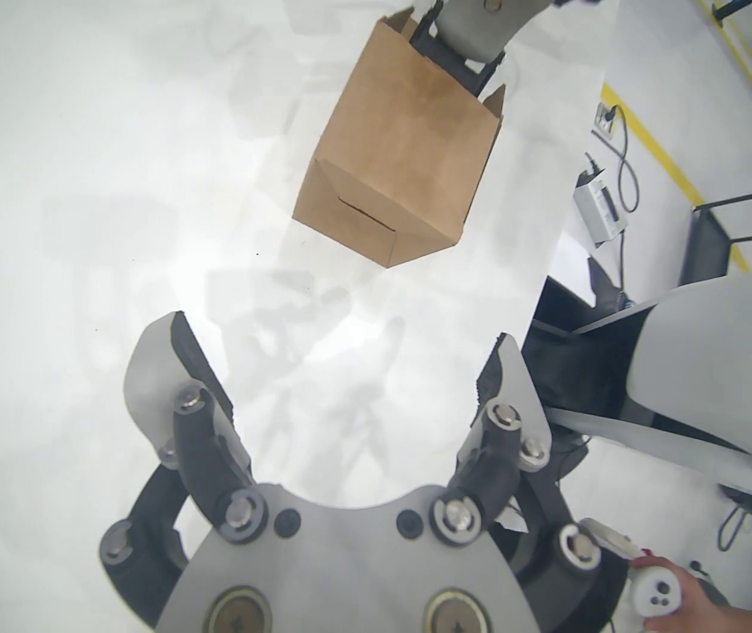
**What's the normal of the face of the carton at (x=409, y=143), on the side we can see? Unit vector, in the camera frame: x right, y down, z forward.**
x=0.39, y=0.00, z=-0.92

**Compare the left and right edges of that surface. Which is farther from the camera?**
the right edge

